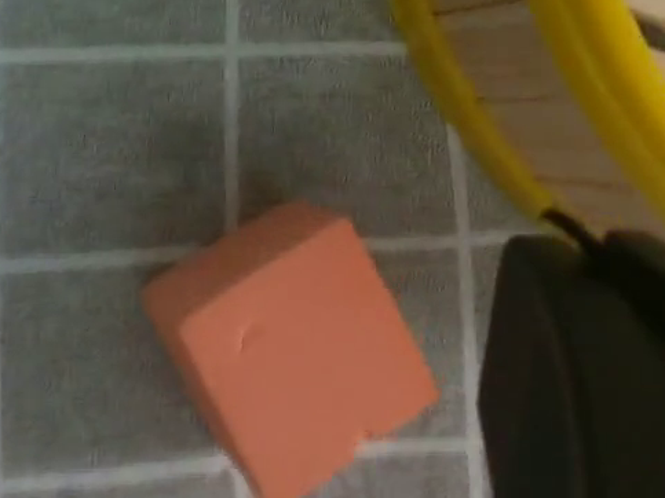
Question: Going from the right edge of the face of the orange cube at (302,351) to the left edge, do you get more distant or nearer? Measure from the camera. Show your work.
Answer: Normal (right, down, forward): (0.35, 0.08, -0.93)
Result: nearer

